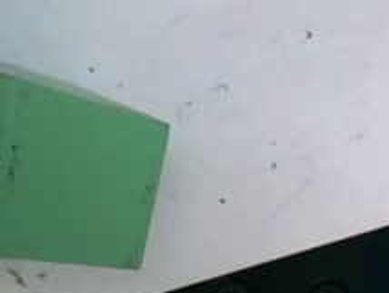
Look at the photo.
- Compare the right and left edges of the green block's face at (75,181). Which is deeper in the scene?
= the right edge
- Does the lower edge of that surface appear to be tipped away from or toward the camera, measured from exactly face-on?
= away from the camera
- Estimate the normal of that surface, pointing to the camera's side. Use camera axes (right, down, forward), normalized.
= x=0.57, y=0.25, z=-0.78
